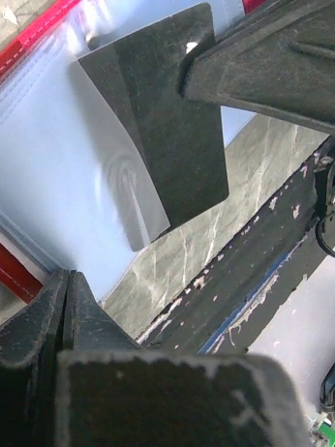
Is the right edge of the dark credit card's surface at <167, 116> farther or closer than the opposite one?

farther

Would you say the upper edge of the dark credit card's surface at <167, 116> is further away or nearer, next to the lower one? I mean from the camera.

nearer

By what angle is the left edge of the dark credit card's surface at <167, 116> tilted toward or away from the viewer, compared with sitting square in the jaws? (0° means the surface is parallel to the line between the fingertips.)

24° toward

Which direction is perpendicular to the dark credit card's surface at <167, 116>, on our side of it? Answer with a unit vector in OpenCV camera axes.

[0.55, 0.46, -0.70]

